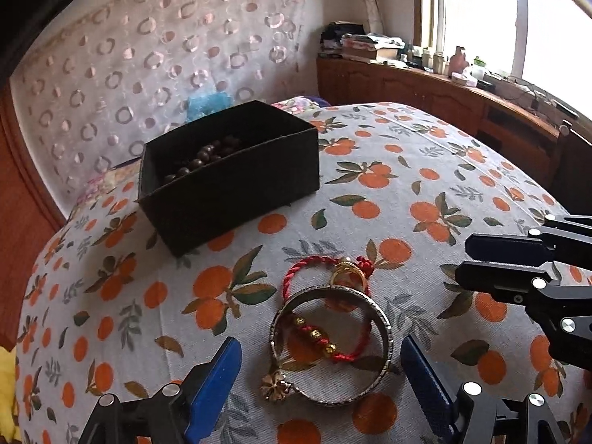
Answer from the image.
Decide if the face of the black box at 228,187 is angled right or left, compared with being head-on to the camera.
Right
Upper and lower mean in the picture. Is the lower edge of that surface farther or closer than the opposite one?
Farther
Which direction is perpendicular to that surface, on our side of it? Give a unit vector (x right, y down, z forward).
x=0.48, y=0.57, z=-0.67
